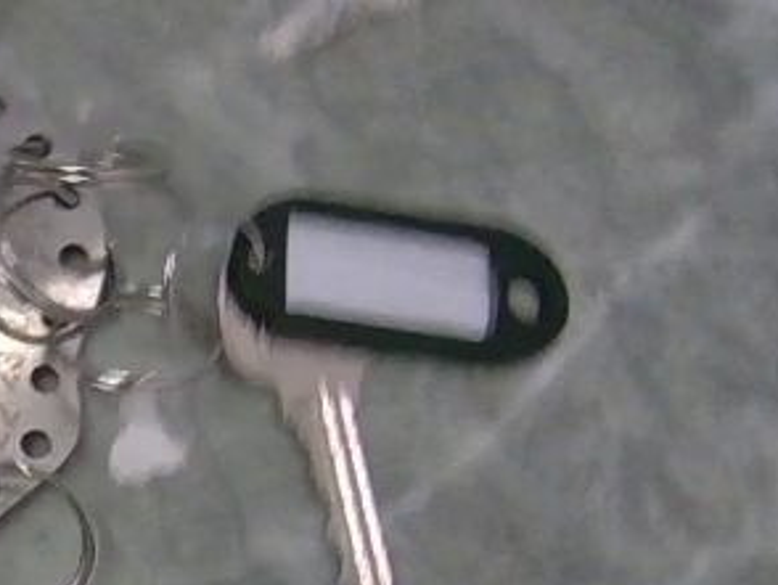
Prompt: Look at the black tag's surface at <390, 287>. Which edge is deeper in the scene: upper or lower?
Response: Upper.

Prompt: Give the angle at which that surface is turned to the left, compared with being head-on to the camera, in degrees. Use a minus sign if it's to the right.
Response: -32

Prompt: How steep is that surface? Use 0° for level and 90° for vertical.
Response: 2°.

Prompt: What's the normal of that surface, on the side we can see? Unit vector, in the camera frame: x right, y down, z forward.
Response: (0.49, -0.40, -0.78)

